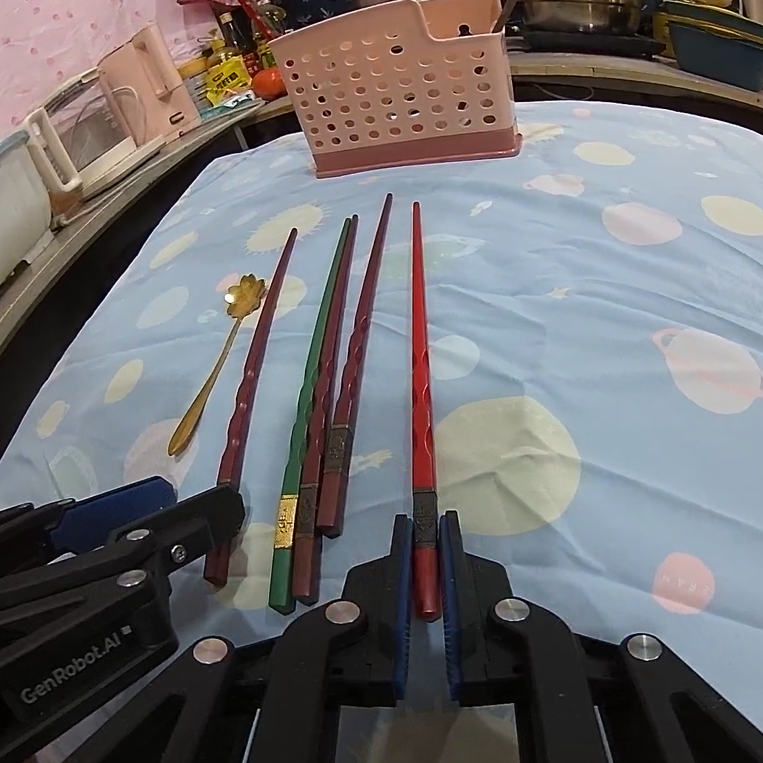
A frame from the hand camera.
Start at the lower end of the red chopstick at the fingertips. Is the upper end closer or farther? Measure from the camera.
Farther.
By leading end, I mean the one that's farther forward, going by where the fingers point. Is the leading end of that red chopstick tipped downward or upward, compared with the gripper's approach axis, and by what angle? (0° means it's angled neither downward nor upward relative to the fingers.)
Up by 37°.
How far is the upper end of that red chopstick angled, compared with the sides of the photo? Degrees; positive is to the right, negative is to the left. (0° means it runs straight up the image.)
-2
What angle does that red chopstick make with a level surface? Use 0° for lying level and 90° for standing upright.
2°.
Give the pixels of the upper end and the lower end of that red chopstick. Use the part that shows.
x=415, y=202 and x=429, y=622
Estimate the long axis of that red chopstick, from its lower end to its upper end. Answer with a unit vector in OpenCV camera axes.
(0.04, -0.73, 0.69)
